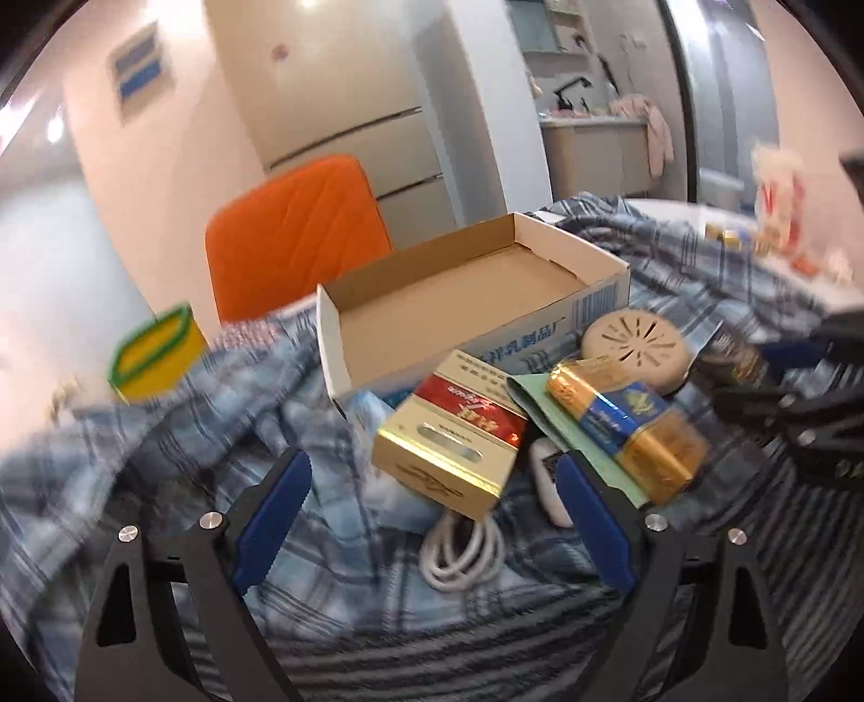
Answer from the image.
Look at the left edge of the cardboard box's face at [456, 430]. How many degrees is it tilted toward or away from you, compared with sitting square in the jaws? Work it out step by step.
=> Normal (right, down, forward): [0.22, -0.83, -0.51]
Line between the fingertips: [1.00, 0.01, 0.02]
Result: Toward by 12°
